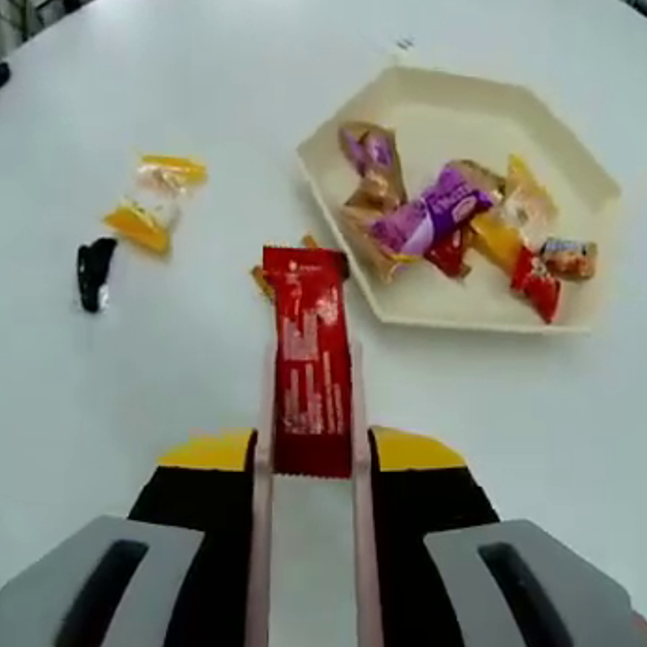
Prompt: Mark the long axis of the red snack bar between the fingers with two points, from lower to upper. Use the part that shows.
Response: column 316, row 479 and column 306, row 244

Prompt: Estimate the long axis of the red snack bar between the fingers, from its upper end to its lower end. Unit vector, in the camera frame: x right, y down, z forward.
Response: [0.05, 0.93, -0.35]

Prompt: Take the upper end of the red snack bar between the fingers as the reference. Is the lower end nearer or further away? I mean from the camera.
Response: nearer

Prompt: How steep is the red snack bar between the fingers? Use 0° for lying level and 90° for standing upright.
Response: 2 degrees

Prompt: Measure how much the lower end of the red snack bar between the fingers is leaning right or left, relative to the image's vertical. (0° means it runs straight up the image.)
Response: 2 degrees right

